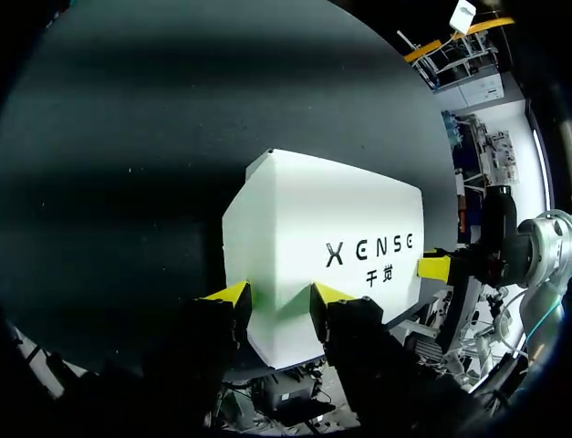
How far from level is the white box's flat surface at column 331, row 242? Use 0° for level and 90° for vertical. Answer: 1°
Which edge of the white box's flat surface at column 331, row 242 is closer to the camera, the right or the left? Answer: Left
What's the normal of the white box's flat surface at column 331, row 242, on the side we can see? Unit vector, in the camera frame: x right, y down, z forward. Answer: x=0.46, y=-0.04, z=-0.89
